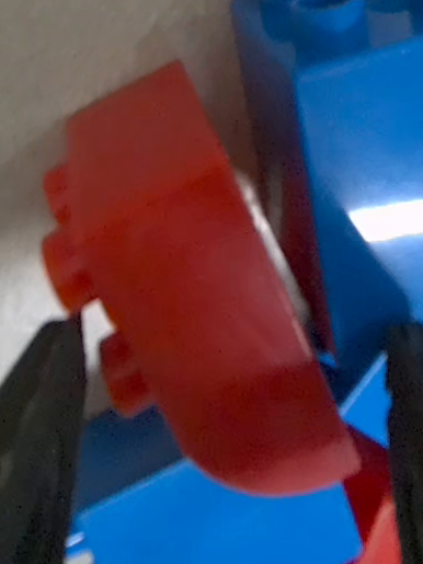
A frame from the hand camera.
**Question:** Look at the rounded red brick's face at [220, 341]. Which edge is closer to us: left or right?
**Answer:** Left

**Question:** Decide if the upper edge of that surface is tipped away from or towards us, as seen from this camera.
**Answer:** Towards

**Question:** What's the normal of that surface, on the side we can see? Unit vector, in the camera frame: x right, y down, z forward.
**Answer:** [0.18, 0.55, -0.82]

